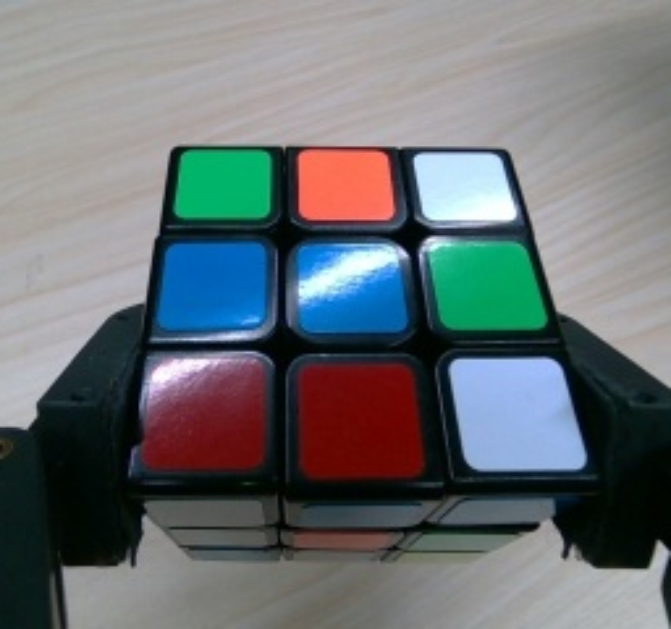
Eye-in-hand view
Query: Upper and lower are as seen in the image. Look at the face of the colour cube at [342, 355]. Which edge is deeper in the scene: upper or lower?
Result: the upper edge
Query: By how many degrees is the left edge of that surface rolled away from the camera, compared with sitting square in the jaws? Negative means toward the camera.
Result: 0
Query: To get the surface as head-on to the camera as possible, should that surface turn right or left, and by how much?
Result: turn it 6° left
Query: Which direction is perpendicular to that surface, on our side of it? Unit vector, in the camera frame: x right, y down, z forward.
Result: x=0.08, y=-0.54, z=-0.84
